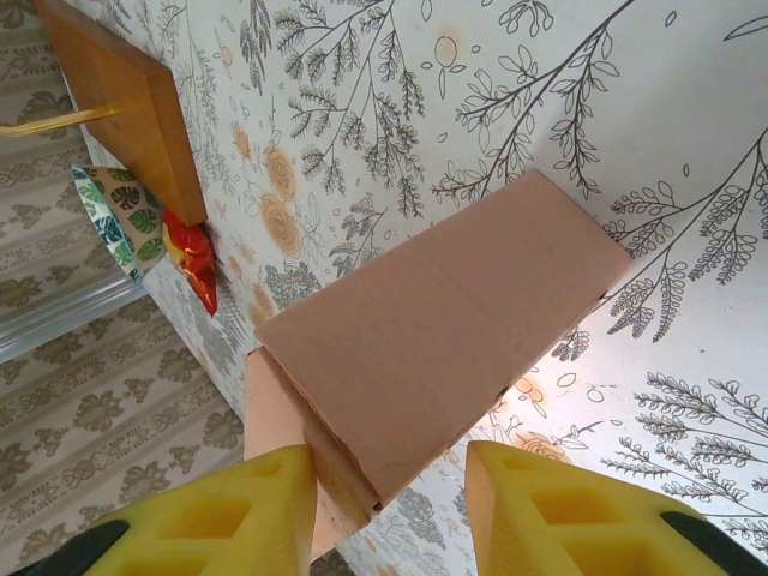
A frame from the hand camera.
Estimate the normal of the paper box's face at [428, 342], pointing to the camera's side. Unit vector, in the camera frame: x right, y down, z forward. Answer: (0.24, -0.53, -0.82)
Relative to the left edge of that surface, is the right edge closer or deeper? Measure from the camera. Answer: Deeper
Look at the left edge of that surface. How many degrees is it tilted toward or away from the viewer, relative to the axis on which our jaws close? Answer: 15 degrees toward the viewer
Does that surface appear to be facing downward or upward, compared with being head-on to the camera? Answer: Upward
